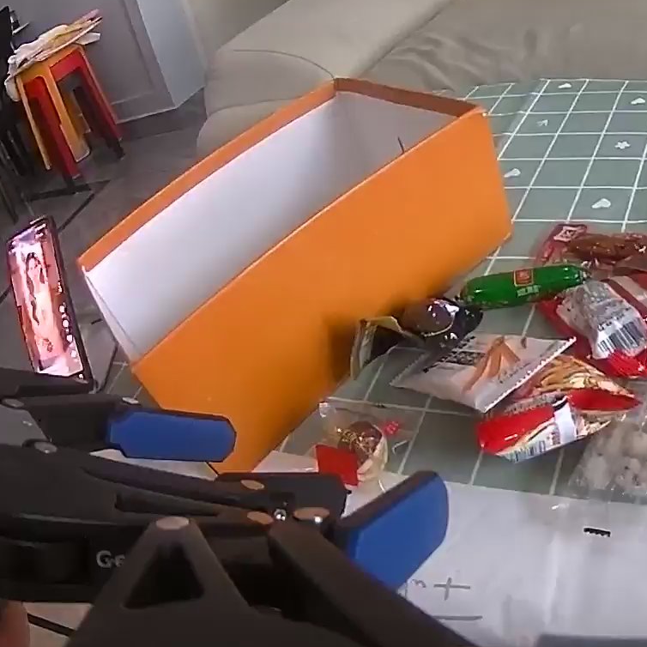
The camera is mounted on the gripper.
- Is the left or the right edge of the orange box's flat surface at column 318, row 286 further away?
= the right edge
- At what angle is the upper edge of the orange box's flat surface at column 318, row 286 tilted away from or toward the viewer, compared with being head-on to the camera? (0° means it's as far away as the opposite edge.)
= 22 degrees toward the viewer
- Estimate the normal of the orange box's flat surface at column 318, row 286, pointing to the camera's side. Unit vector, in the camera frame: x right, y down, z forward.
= (0.51, 0.36, -0.78)
